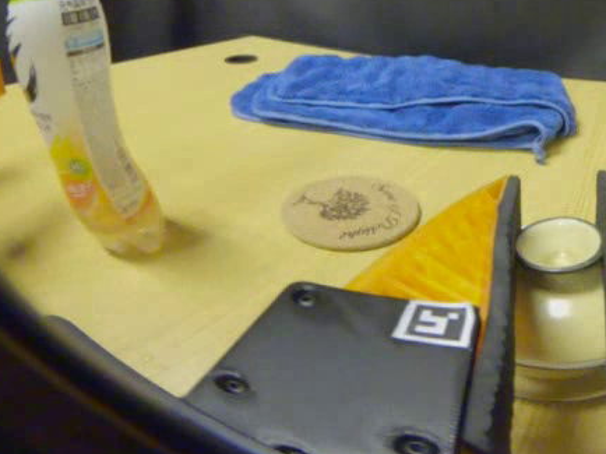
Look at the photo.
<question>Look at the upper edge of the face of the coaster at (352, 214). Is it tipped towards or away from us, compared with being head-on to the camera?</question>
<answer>away from us</answer>
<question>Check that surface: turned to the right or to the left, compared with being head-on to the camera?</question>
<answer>to the left</answer>
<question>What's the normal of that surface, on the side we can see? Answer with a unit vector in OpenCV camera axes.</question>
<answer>[-0.17, -0.77, -0.61]</answer>
